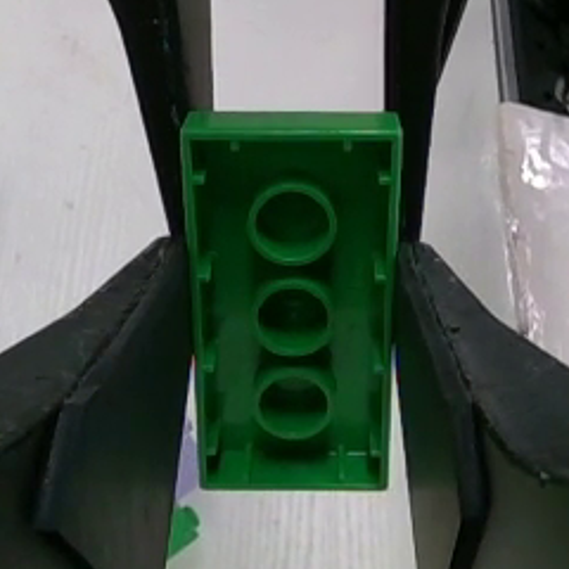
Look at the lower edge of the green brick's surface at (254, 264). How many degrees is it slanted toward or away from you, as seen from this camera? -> away by 27°
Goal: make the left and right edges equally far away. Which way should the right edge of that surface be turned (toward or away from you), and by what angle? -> turn it away from me by 5°
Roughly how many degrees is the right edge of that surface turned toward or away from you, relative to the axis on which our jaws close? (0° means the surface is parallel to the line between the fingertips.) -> 0°
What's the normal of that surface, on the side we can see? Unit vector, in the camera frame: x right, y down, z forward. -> [-0.04, 0.48, -0.88]
